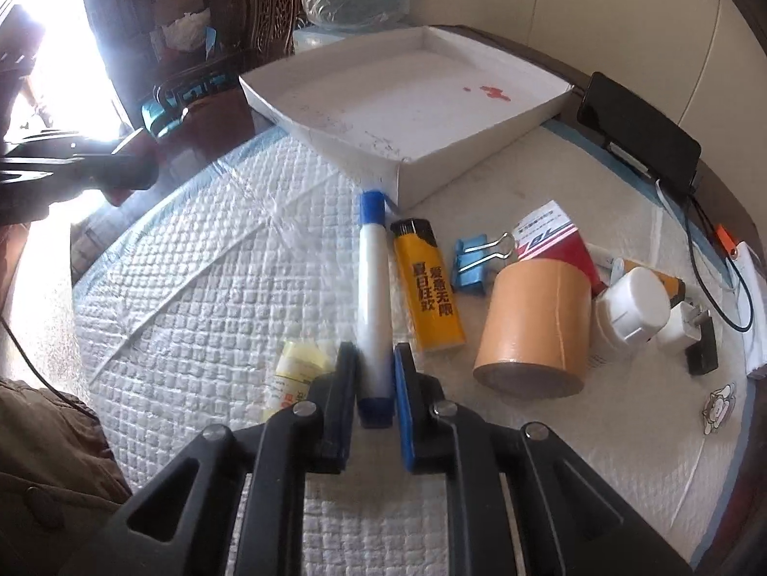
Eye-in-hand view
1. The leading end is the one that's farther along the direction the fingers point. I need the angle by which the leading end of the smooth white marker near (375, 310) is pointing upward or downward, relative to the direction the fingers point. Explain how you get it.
Ends: upper (370, 190); lower (380, 429)
Axis, lower to upper (right, down, forward): [-0.05, -0.83, 0.55]
Fingers: [-0.03, -0.31, 0.95]
Result: 38° upward
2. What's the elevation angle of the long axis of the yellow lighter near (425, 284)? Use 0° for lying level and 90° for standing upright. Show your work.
Ends: upper (407, 217); lower (442, 350)
Axis, lower to upper (right, down, forward): [-0.16, -0.87, 0.46]
Up: [0.00, -0.47, -0.88]
Result: 0°
